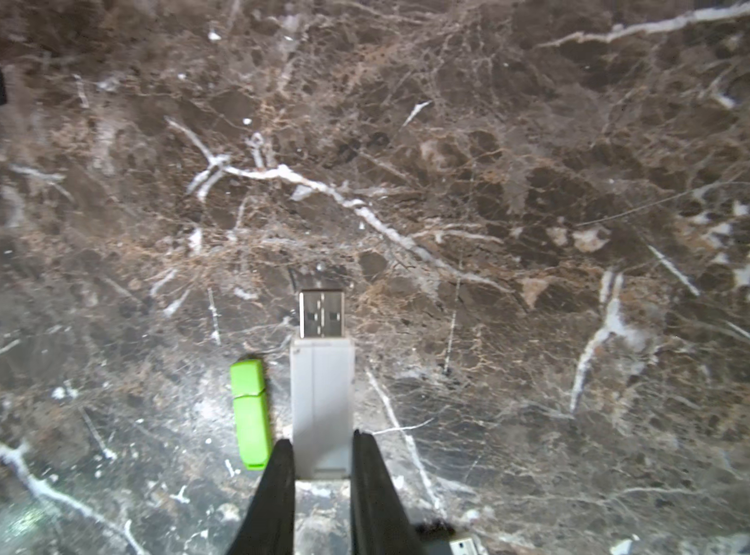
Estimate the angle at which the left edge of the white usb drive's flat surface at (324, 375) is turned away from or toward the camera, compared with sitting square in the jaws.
3° toward the camera
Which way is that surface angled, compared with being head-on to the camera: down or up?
down
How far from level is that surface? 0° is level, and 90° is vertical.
16°
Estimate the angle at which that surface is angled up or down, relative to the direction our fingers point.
18° up
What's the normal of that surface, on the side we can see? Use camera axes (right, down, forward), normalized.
[0.21, 0.15, -0.97]
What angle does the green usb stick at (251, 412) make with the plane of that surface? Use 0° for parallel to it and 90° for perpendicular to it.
11°
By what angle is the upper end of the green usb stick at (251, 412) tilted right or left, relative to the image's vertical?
6° left
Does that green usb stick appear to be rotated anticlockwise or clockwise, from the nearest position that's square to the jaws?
anticlockwise
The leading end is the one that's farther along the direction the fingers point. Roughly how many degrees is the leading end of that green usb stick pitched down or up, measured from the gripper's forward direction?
62° up
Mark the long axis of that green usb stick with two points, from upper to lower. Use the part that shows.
(245, 360) and (257, 471)
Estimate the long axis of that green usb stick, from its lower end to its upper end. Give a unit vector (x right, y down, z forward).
[-0.12, -0.99, 0.01]
